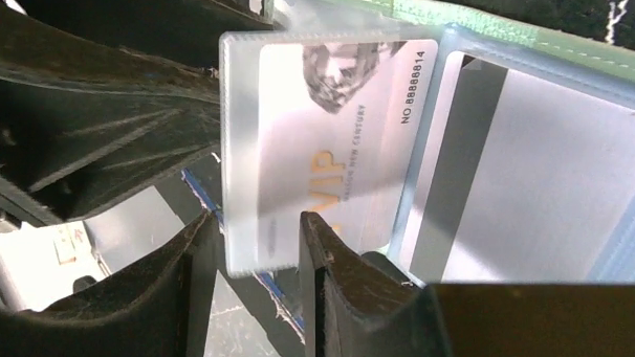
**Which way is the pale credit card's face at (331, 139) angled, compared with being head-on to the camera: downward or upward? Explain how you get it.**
Normal (right, down, forward): x=0.38, y=0.56, z=-0.74
Result: down

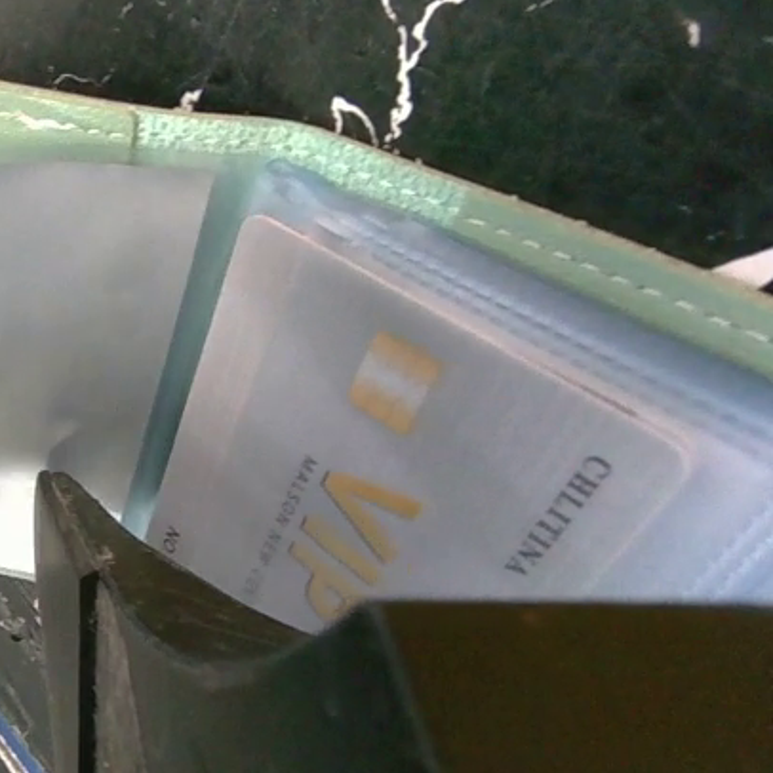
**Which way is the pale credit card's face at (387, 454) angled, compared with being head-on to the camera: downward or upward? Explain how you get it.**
Normal (right, down, forward): x=-0.49, y=0.29, z=-0.82
Result: down

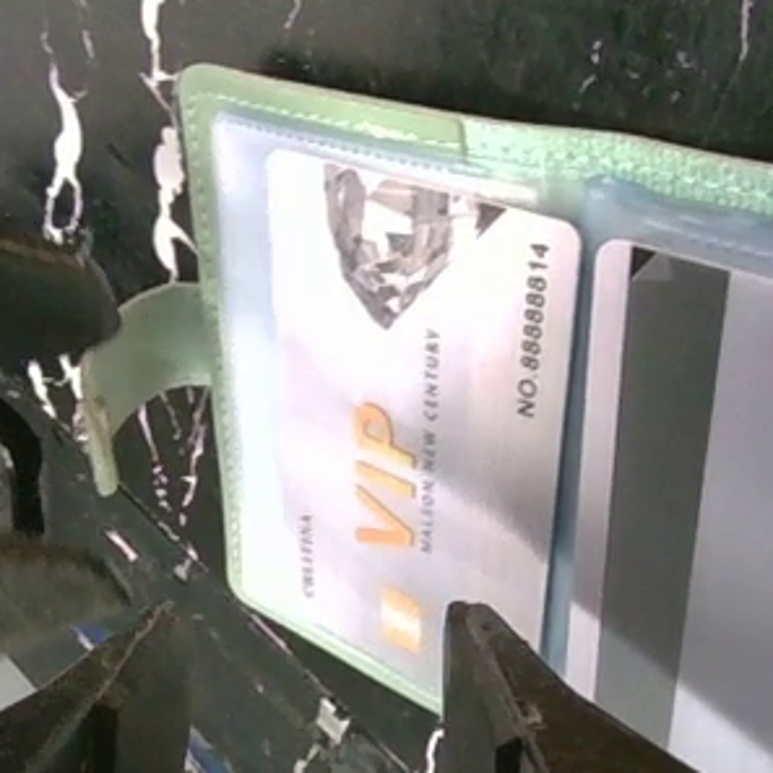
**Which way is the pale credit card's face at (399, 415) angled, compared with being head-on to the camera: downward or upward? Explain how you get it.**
Normal (right, down, forward): x=-0.69, y=0.32, z=-0.65
Result: down

